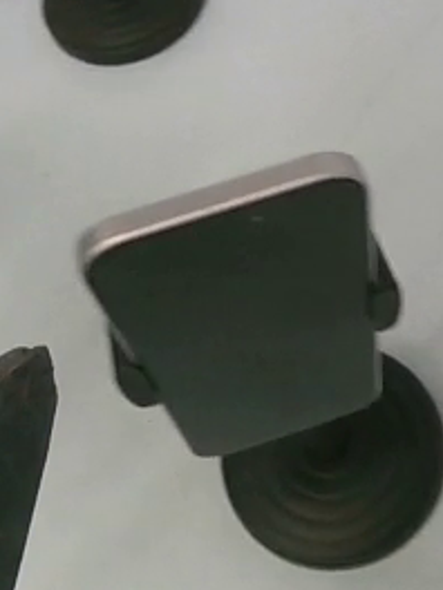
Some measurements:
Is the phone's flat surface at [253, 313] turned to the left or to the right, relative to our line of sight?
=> right
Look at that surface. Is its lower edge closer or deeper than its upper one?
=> deeper
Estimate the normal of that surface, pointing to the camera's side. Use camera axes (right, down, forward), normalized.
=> x=0.23, y=0.83, z=-0.51
